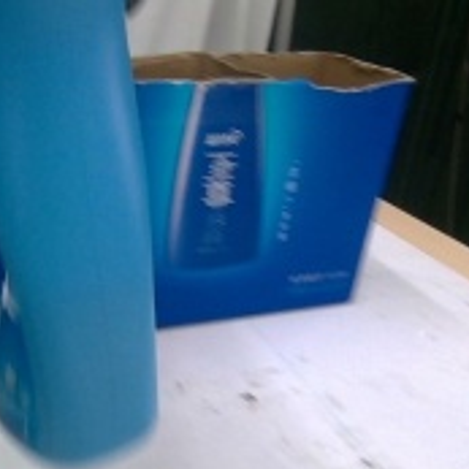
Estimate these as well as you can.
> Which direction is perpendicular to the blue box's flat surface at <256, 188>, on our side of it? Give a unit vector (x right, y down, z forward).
x=0.40, y=0.40, z=-0.82
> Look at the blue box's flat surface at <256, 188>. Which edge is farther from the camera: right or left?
Right
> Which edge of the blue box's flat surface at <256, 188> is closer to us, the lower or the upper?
Upper
